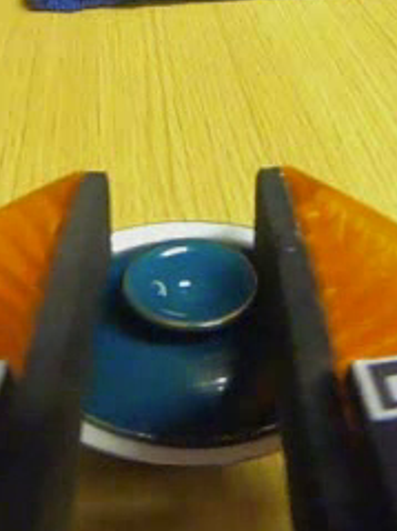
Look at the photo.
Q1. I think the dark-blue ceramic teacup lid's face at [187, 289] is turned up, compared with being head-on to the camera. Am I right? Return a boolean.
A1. true

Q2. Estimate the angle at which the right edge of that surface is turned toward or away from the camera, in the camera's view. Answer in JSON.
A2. {"direction": "away", "degrees": 5}

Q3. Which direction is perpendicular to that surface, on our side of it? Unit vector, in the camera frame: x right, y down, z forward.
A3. [0.08, -0.56, -0.82]

